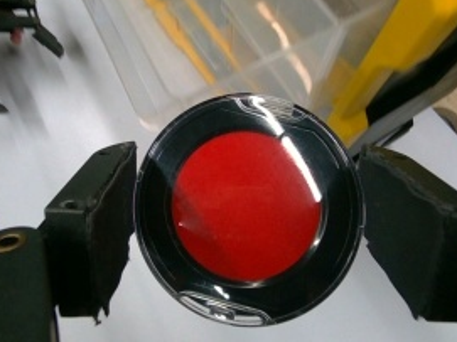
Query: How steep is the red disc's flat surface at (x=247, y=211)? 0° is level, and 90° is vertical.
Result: 9°
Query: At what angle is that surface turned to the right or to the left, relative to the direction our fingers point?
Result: left by 2°
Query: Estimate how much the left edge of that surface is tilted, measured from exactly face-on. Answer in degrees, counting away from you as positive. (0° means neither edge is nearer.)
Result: -4
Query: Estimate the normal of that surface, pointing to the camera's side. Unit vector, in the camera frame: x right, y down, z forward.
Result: x=0.03, y=-0.14, z=-0.99
